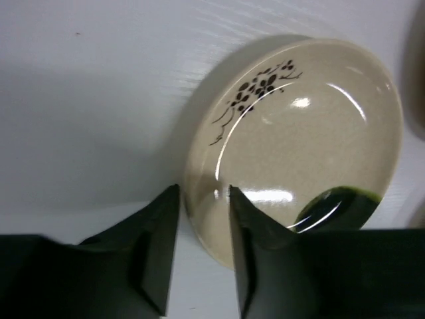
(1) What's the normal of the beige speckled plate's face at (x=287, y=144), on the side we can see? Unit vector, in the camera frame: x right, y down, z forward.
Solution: x=0.30, y=0.36, z=-0.88
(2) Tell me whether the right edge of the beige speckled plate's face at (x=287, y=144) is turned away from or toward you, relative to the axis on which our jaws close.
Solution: Away from me.
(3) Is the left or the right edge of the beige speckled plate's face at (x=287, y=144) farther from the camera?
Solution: The right edge.
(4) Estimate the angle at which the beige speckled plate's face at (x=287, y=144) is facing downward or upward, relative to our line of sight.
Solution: Downward by 22 degrees.
